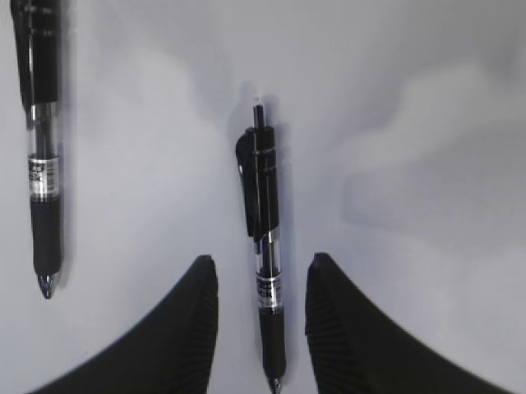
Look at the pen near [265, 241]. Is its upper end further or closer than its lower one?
closer
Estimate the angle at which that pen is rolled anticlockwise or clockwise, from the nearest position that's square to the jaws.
anticlockwise by 5°
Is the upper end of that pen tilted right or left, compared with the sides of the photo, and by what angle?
left by 5°
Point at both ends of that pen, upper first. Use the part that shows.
[252, 105] and [279, 393]
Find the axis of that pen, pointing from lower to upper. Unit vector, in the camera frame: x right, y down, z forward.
x=-0.09, y=-0.93, z=-0.36
